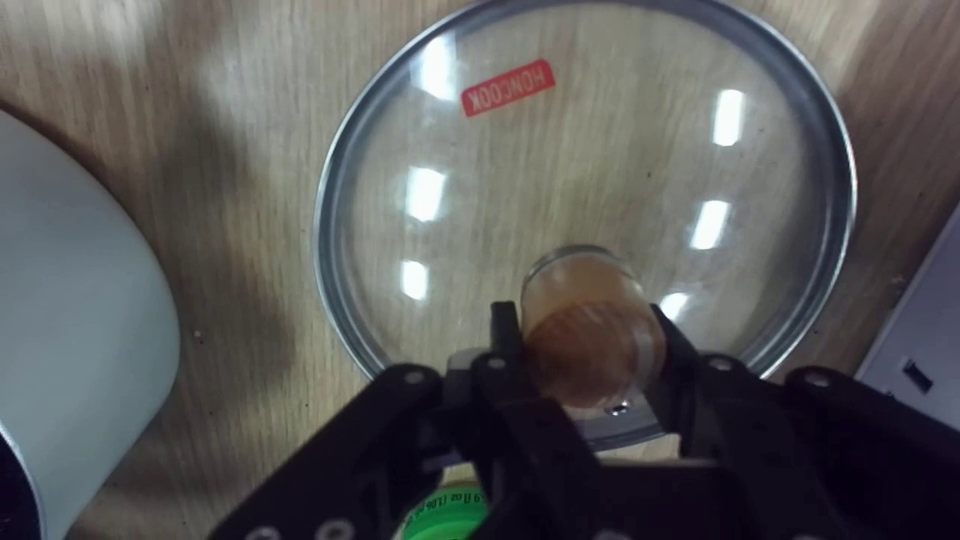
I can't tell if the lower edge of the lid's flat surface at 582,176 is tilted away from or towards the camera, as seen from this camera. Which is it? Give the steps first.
Normal (right, down, forward): [-0.09, 0.45, -0.89]
Result: away from the camera
